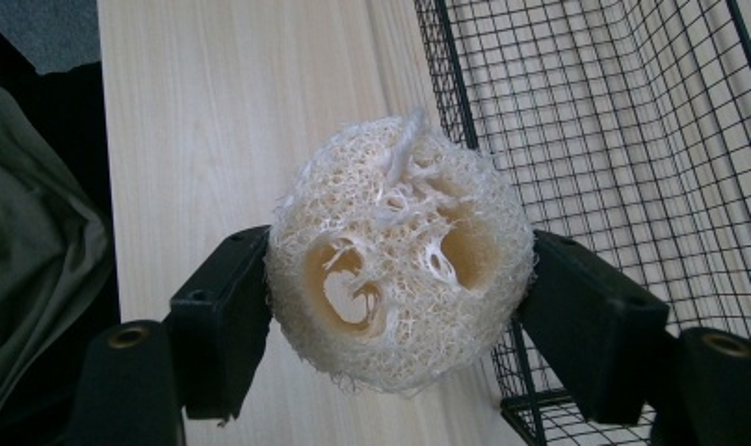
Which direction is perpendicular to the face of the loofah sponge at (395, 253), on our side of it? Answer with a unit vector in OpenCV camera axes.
(0.11, -0.04, -0.99)
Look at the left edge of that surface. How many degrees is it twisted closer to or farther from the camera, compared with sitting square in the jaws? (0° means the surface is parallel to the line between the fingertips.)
Closer to the camera by 3°.
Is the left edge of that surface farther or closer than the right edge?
Closer.
